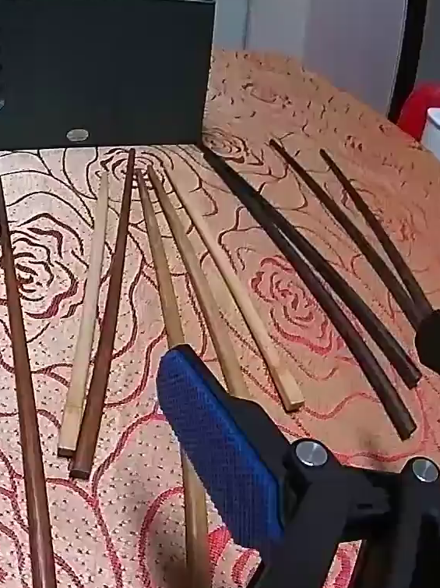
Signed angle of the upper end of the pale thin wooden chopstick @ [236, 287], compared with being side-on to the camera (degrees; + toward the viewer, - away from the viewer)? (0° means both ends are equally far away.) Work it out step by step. Ends: upper [165, 170]; lower [296, 410]
Axis, lower to upper (right, down, forward): [-0.36, -0.67, 0.65]
Result: -44
